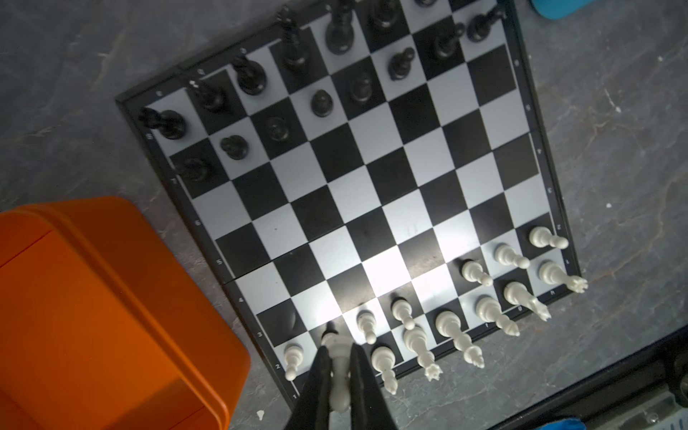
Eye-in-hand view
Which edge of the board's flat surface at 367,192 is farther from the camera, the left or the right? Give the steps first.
Normal (right, down, forward): (0.08, 0.16, -0.98)
Result: Right

